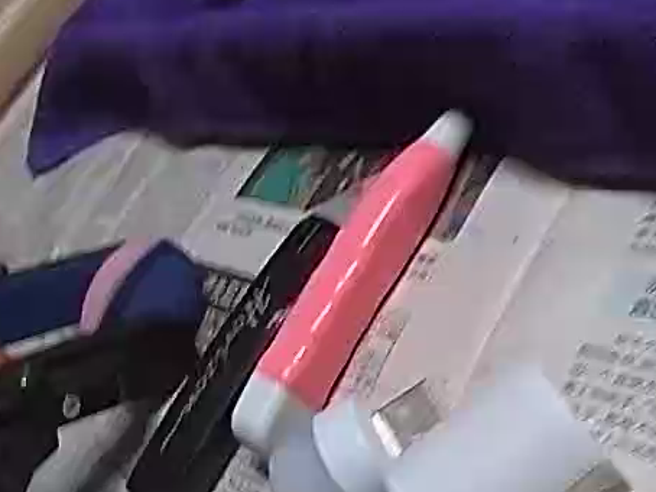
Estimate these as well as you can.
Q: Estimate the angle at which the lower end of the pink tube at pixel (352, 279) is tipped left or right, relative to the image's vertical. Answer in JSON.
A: {"direction": "left", "degrees": 31}
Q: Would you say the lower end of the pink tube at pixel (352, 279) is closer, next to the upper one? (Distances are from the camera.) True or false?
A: true
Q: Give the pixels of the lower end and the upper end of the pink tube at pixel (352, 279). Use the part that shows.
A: (255, 453) and (463, 114)
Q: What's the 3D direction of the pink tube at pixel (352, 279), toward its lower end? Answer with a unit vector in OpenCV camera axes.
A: [-0.54, 0.78, -0.30]
